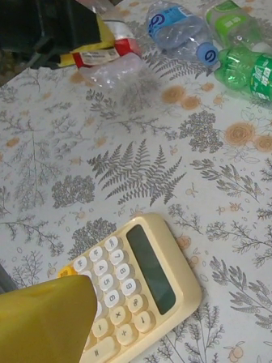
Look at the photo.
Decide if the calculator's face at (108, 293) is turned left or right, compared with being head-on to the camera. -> Left
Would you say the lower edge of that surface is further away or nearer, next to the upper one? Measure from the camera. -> Nearer
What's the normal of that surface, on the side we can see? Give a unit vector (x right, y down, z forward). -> (-0.41, -0.55, -0.73)
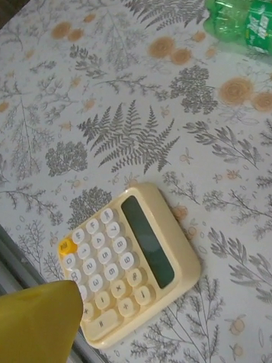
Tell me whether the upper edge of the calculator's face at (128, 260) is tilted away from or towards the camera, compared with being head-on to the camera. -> Away
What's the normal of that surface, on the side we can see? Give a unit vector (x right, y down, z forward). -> (-0.50, -0.37, -0.79)
